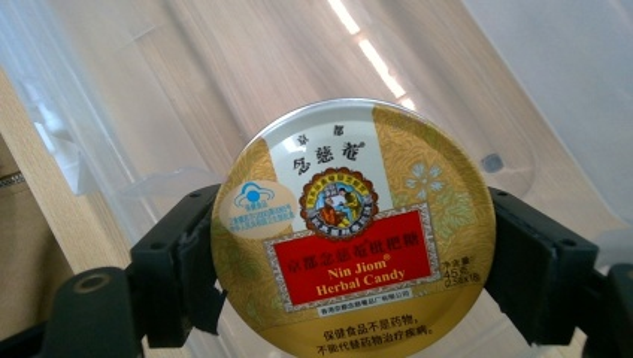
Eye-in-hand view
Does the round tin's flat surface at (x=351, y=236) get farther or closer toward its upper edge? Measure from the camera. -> Closer
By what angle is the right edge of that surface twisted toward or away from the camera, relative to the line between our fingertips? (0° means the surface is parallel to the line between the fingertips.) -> Toward by 1°
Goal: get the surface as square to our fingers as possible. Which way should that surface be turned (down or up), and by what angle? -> Turn it down by 5°
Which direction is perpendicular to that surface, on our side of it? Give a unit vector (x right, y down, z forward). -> (-0.02, 0.23, -0.97)
